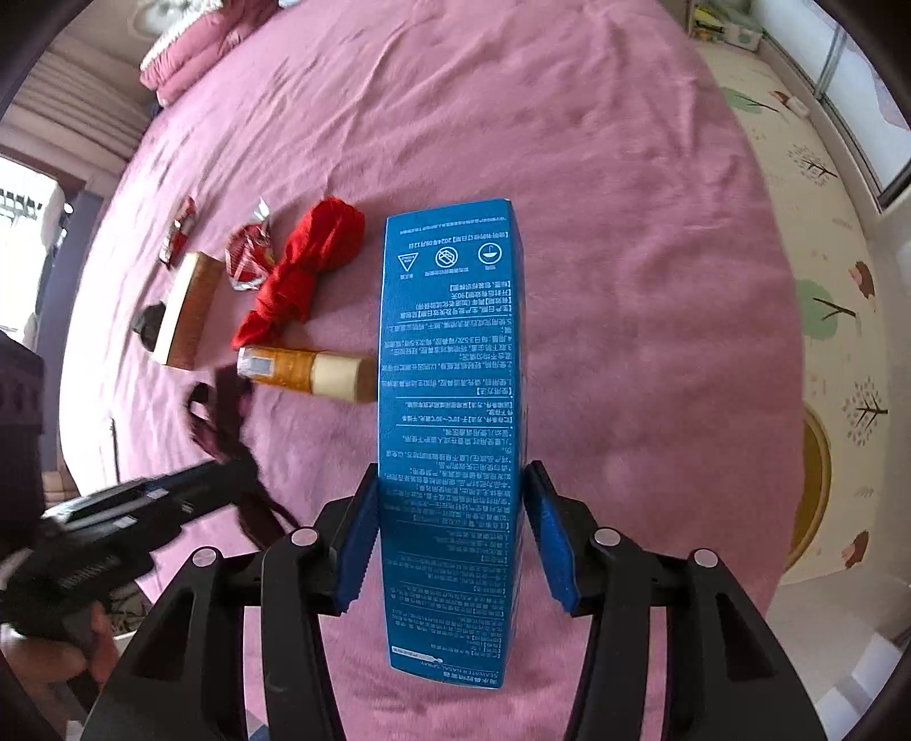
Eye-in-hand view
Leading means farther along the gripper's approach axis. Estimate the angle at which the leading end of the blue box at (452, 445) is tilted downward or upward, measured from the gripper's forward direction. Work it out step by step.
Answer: Ends: upper (450, 198); lower (454, 689)
Axis, lower to upper (right, down, forward): x=-0.01, y=-0.99, z=0.11
Fingers: x=-0.01, y=-0.22, z=0.98
Result: up by 71°
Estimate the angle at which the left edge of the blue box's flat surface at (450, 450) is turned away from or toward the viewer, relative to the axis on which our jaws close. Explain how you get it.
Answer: Normal (right, down, forward): x=-0.30, y=-0.11, z=-0.95
Line between the fingertips: x=1.00, y=0.00, z=0.01
Result: away by 18°
